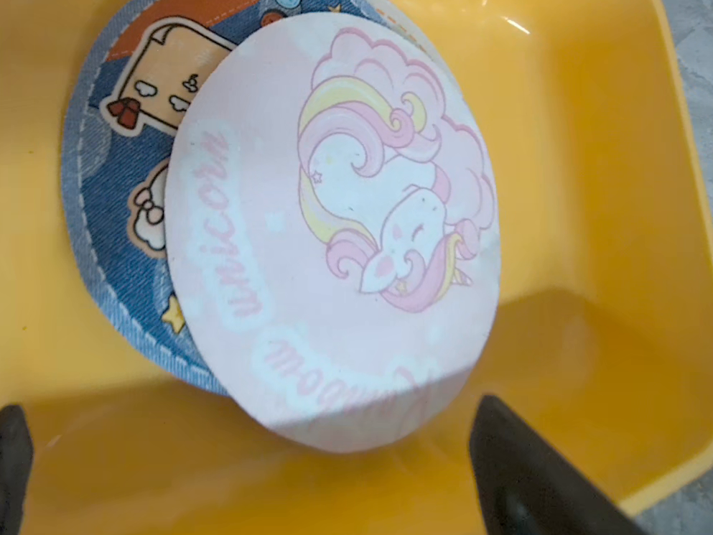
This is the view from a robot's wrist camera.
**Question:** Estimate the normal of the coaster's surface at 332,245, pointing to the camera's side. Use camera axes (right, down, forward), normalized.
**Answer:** [0.57, 0.08, -0.82]

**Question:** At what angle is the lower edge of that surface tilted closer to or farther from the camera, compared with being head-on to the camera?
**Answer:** Farther from the camera by 3 deg.

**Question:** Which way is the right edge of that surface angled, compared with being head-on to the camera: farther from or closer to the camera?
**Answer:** Farther from the camera.

